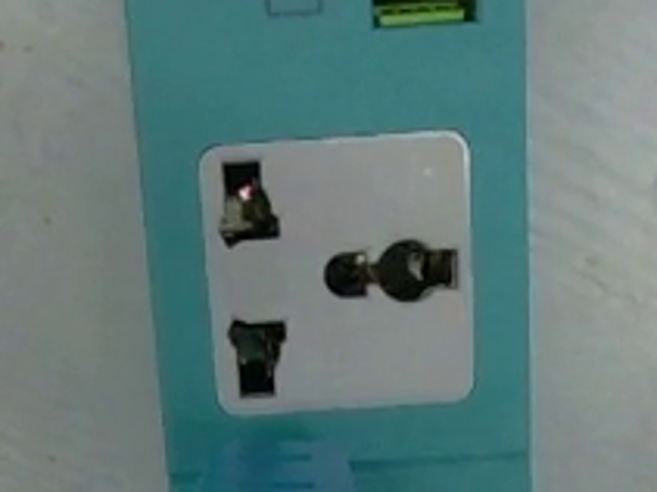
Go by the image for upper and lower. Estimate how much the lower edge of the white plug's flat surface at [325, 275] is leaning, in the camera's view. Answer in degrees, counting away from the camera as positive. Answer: 2
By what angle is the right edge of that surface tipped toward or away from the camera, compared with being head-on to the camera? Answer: 0 degrees
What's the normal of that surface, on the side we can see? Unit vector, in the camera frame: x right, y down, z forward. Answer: x=0.01, y=0.02, z=-1.00
